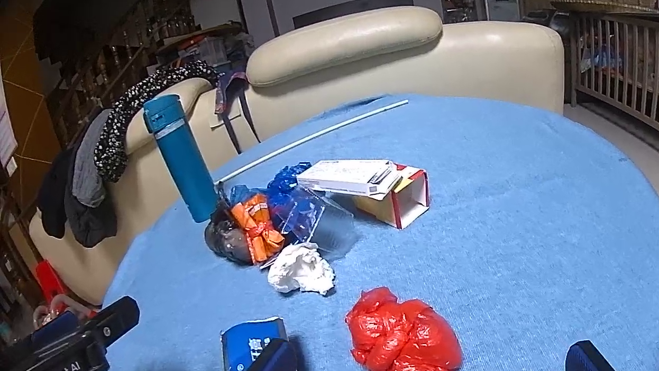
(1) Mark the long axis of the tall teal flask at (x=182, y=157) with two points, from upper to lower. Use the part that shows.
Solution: (x=161, y=94) and (x=209, y=218)
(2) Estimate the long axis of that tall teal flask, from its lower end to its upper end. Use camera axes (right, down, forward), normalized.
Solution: (-0.25, -0.87, -0.43)
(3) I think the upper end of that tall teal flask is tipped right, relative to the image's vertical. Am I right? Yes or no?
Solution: no
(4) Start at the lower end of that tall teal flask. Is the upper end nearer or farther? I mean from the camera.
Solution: nearer
